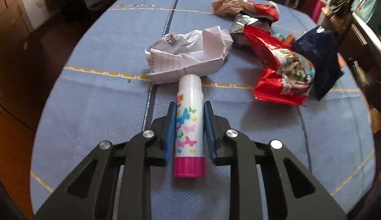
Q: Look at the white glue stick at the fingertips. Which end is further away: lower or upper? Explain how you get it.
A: Ends: upper x=191, y=75; lower x=189, y=177
Axis, lower to upper (right, down, forward): (0.02, -0.94, 0.34)
Result: the upper end
